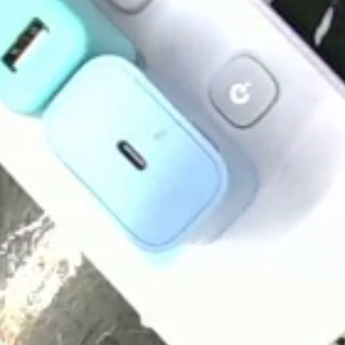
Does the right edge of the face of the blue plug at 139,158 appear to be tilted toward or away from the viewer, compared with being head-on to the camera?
toward the viewer
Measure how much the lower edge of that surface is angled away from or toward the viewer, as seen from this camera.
toward the viewer by 2°
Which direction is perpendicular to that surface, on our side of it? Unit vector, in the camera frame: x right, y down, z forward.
[-0.24, -0.02, -0.97]
